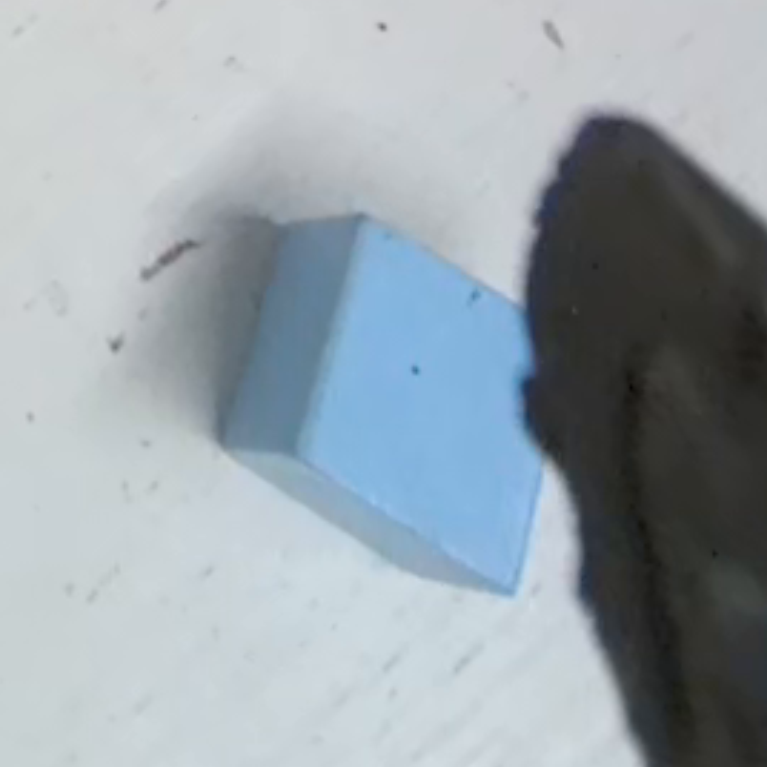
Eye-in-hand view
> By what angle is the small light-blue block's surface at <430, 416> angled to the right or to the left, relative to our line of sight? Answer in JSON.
{"direction": "right", "degrees": 22}
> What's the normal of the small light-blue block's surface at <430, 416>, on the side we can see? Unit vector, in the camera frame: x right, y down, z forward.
(0.35, -0.02, -0.94)
